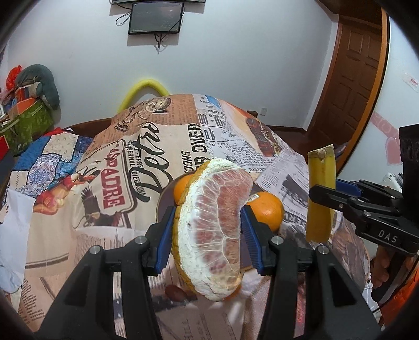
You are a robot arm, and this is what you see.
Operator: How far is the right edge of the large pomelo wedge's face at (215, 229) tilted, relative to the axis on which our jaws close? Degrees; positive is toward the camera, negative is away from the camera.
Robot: -30
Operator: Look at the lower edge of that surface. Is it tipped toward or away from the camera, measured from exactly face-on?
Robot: toward the camera
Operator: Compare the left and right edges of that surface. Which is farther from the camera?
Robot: the right edge
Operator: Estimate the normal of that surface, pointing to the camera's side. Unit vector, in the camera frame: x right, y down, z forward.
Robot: x=0.50, y=-0.48, z=-0.72
